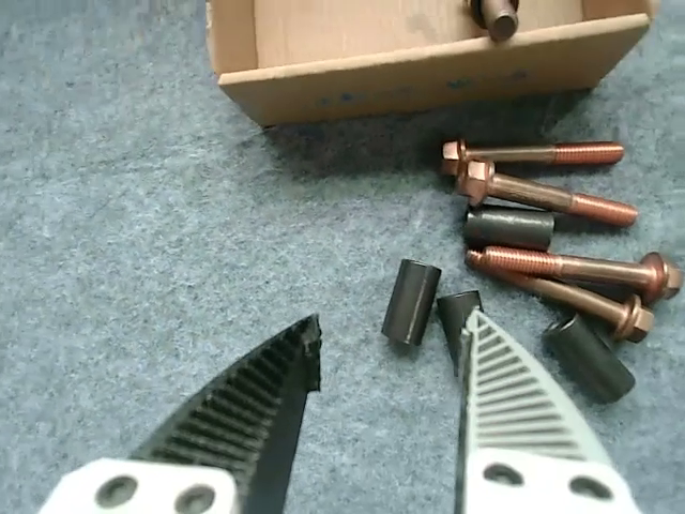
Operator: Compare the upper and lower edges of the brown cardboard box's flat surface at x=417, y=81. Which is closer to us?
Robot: The upper edge.
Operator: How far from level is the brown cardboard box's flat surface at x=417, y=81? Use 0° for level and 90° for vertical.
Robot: 89 deg.
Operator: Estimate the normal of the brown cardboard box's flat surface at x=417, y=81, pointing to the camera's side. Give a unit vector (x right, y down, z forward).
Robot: [0.07, 1.00, -0.07]
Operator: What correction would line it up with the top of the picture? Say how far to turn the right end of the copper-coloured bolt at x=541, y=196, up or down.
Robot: Turn it up by 13 deg.
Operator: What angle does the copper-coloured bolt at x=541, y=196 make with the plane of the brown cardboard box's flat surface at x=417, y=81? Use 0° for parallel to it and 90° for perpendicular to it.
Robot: 15 deg.
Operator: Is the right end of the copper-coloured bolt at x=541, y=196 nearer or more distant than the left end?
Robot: More distant.
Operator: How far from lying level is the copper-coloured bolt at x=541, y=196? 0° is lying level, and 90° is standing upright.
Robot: 17 deg.
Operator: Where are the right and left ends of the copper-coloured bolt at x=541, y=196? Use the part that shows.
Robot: x=636, y=218 and x=458, y=177
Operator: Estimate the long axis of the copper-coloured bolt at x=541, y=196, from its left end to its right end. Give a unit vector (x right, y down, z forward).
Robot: [0.97, 0.20, 0.13]
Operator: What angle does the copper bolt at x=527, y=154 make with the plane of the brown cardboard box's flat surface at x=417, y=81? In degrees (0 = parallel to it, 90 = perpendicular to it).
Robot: 4 deg.
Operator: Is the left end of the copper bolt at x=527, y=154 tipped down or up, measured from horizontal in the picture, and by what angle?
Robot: 0 deg.
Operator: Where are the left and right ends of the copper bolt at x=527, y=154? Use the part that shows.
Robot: x=443, y=154 and x=622, y=153
